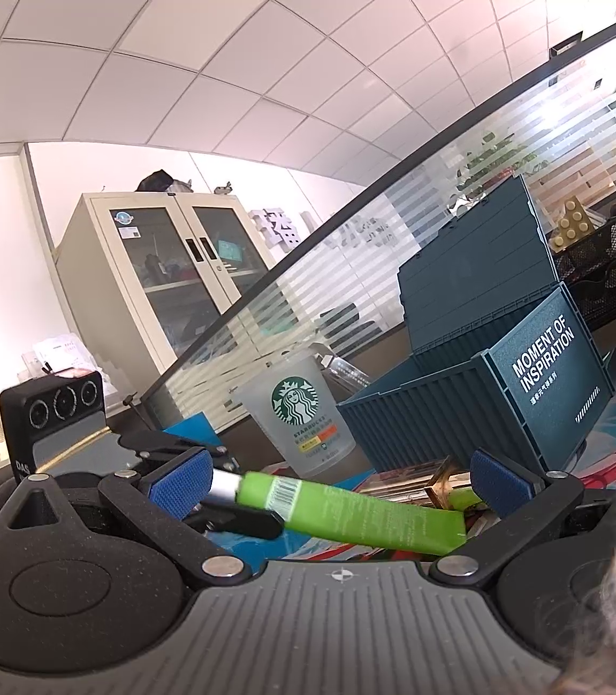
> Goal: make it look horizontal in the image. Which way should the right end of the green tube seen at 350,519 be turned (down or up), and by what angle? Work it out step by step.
Ends: right 465,542; left 237,486
Result: turn it up by 14°
